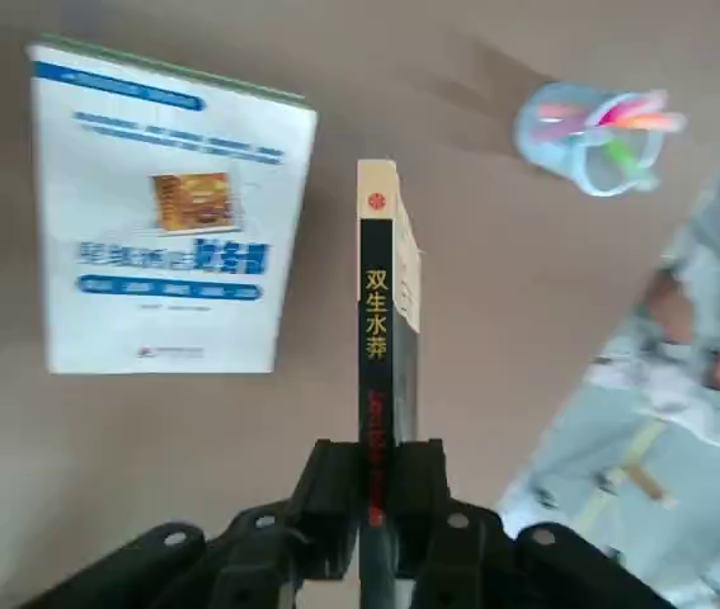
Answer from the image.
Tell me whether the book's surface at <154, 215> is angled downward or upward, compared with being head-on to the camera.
down
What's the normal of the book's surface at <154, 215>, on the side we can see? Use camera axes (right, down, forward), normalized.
(0.31, 0.51, -0.80)
